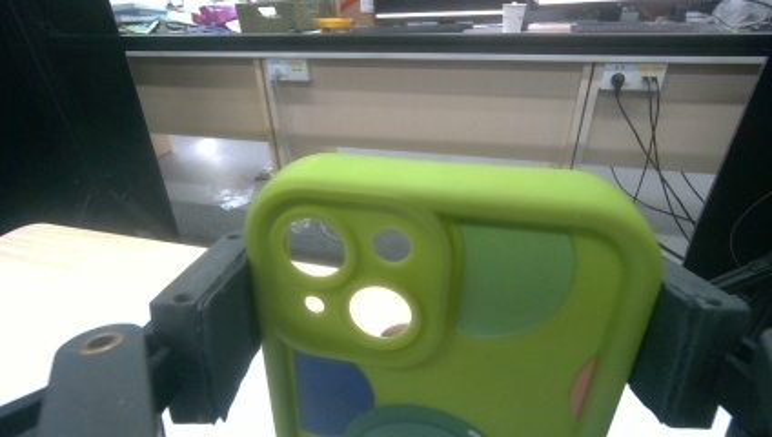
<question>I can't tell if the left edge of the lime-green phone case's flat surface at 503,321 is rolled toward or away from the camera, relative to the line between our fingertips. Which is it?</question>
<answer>Away</answer>
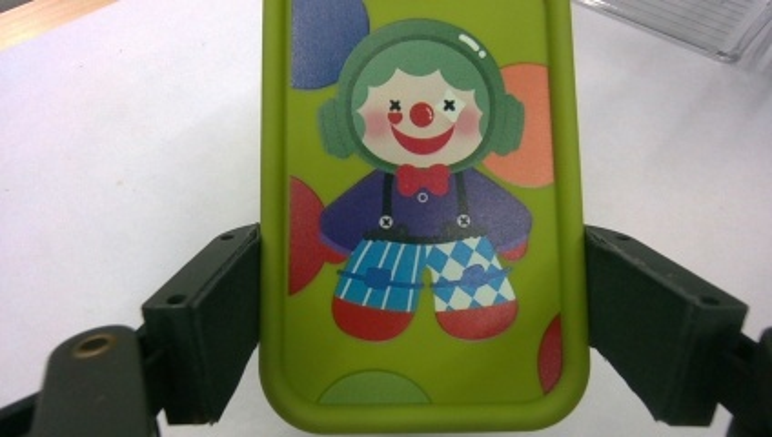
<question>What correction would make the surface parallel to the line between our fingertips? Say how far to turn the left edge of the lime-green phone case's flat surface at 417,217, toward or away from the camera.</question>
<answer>0 degrees</answer>
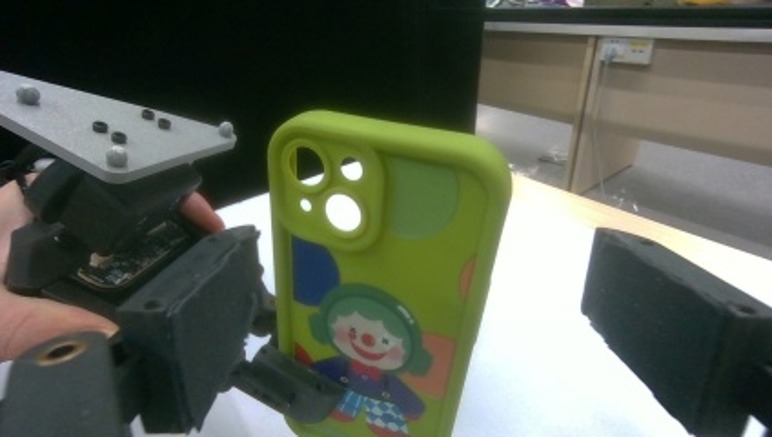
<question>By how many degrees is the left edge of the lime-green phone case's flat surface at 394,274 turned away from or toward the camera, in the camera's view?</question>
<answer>Away by 22 degrees</answer>
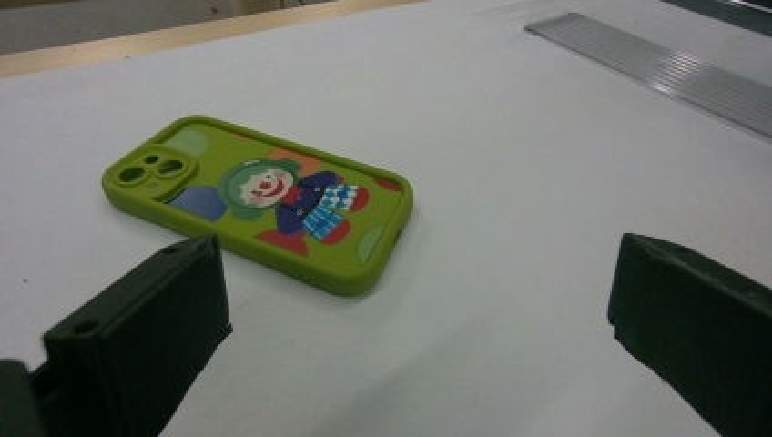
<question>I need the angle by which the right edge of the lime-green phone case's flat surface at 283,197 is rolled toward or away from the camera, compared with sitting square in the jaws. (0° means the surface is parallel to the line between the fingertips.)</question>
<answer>Away by 4 degrees</answer>
